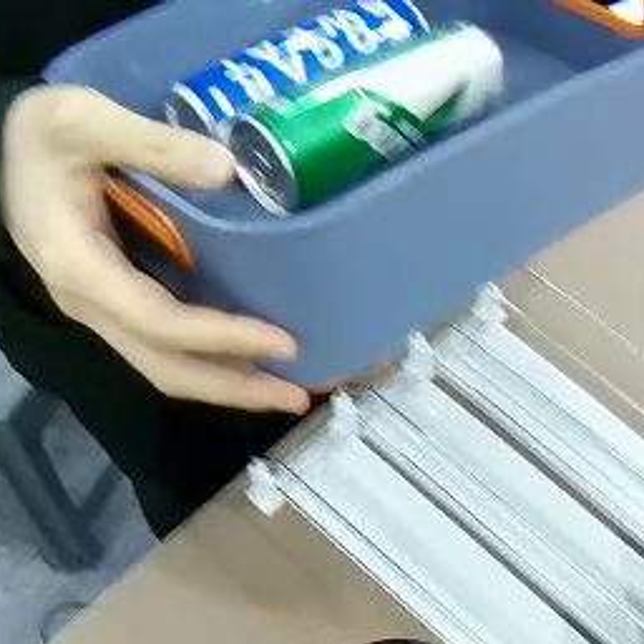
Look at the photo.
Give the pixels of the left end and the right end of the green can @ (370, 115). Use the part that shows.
(243, 183) and (501, 53)
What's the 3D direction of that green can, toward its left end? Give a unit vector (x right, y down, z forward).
x=-0.78, y=0.52, z=-0.36
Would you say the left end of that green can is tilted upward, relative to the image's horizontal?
No.
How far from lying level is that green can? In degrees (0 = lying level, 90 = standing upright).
0 degrees.
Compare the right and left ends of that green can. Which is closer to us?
Left.
